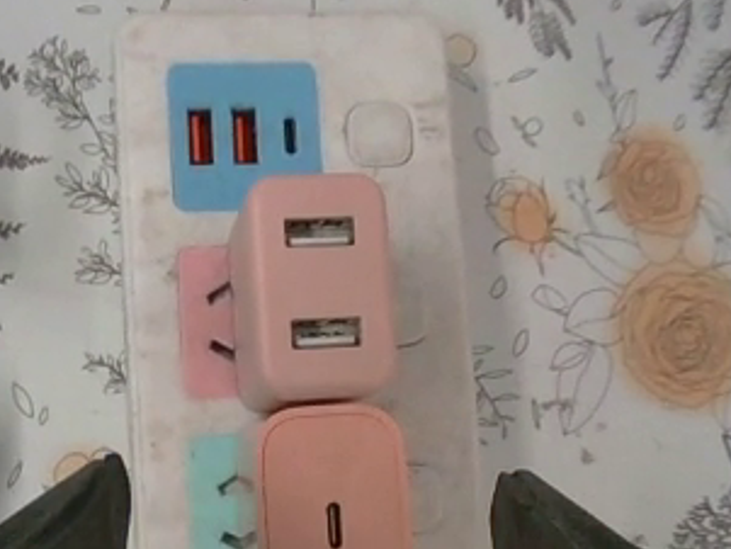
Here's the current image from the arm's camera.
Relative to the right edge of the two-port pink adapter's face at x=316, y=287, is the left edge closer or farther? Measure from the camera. Closer
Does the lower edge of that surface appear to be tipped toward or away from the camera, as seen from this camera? Toward
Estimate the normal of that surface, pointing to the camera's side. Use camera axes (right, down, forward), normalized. (0.19, -0.18, -0.96)
